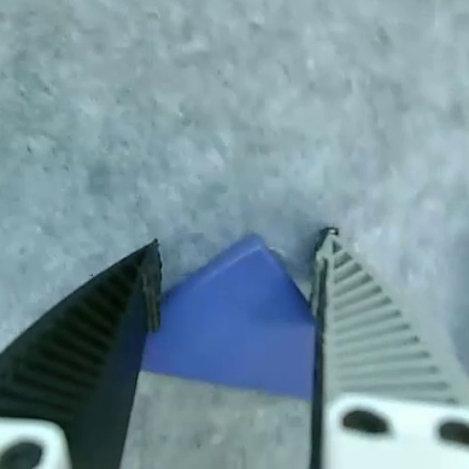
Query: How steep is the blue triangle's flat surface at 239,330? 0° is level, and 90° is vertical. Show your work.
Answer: Normal (right, down, forward): [-0.01, 0.31, -0.95]
Up: [0.02, 0.31, -0.95]
Result: 2°
